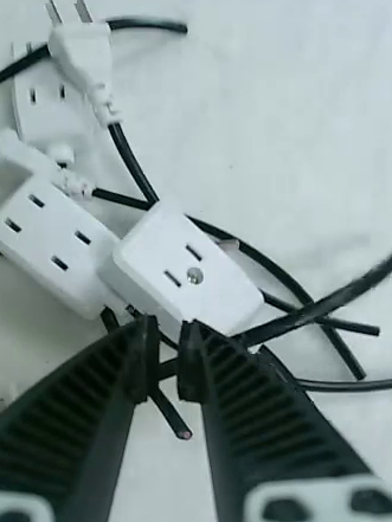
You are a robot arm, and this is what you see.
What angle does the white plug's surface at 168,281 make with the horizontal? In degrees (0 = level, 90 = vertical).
16 degrees.

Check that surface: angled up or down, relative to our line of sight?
Up.

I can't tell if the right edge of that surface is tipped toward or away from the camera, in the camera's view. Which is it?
Away from the camera.

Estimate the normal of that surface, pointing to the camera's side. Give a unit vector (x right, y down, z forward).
x=0.26, y=-0.27, z=-0.93

